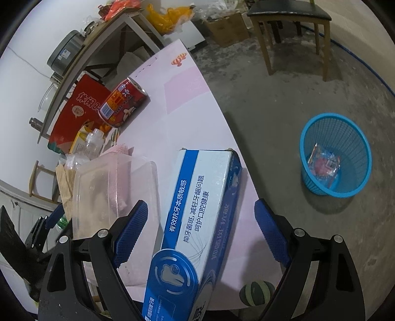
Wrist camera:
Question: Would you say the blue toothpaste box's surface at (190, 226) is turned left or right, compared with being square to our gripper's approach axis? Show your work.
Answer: Normal (right, down, forward): (-0.43, -0.36, -0.83)
Fingers: (0.02, -0.24, 0.97)
Result: left

